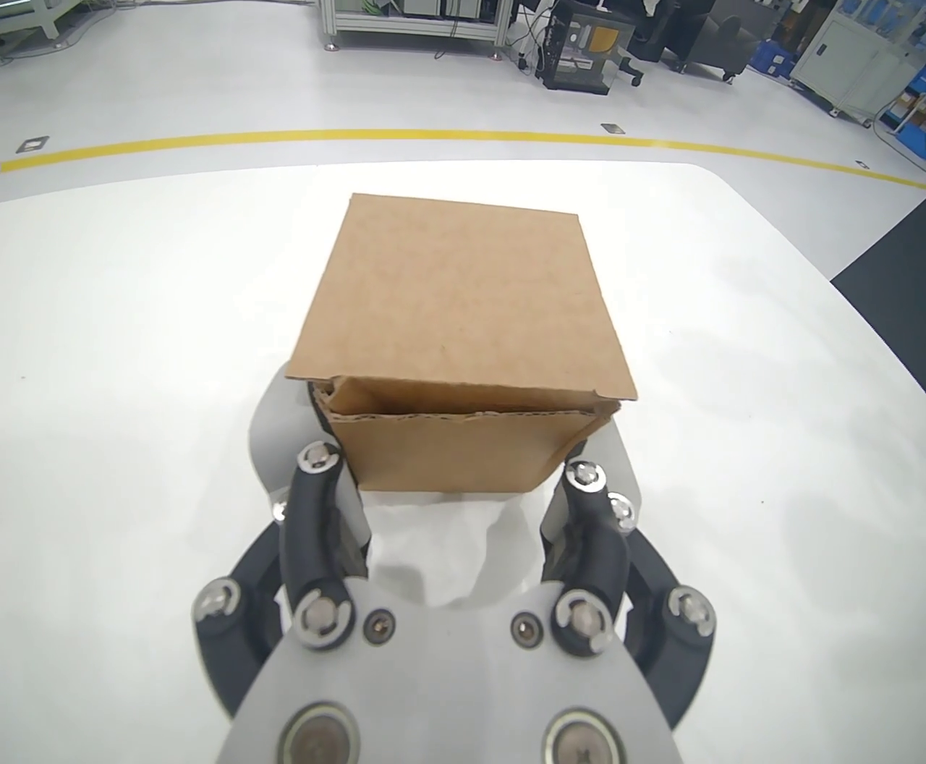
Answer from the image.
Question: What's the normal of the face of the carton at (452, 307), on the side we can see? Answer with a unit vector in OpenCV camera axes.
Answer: [0.10, -0.55, -0.83]

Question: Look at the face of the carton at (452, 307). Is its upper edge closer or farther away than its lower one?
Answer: farther away

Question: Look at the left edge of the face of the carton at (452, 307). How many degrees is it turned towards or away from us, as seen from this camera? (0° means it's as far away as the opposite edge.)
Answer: towards by 6°

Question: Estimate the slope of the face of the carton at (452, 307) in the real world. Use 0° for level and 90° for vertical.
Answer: 3°

